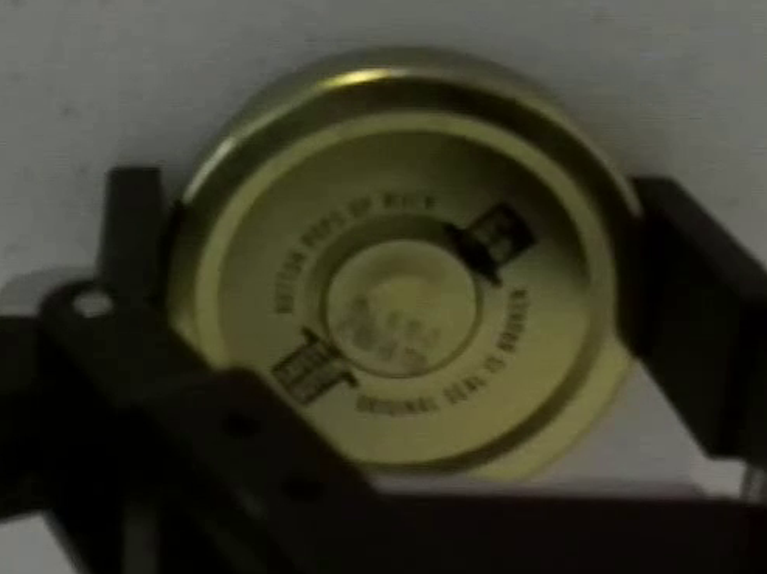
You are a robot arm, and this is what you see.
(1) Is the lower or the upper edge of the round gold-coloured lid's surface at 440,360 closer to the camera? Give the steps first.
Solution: Normal (right, down, forward): (0.13, 0.28, -0.95)
Result: Upper
